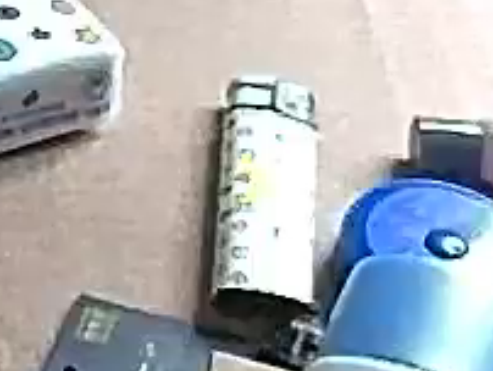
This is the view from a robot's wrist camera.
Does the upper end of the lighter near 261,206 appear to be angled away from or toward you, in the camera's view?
Away.
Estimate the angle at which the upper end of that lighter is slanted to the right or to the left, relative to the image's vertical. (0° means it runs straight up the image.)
1 deg right.
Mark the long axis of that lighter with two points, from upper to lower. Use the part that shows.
261,78 and 258,334
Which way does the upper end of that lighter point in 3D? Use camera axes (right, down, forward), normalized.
[0.02, -0.65, 0.76]
